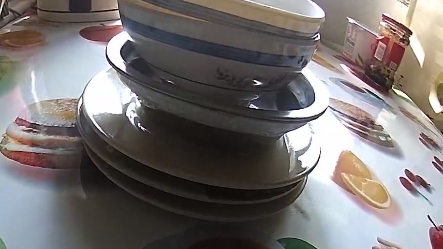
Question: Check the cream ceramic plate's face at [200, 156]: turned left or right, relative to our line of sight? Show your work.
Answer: Normal (right, down, forward): (0.25, -0.83, -0.50)
Result: Right

